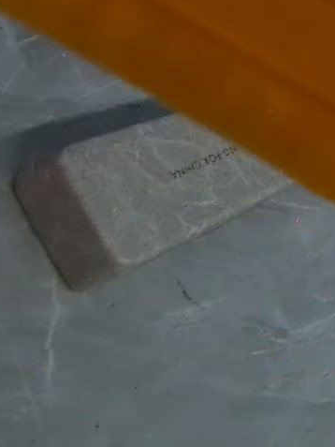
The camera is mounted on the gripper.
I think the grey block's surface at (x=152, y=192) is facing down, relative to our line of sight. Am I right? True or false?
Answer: false
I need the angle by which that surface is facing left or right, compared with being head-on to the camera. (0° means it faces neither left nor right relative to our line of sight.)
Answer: right by 35°
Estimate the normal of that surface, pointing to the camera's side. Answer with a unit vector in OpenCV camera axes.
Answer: (0.54, -0.36, -0.76)
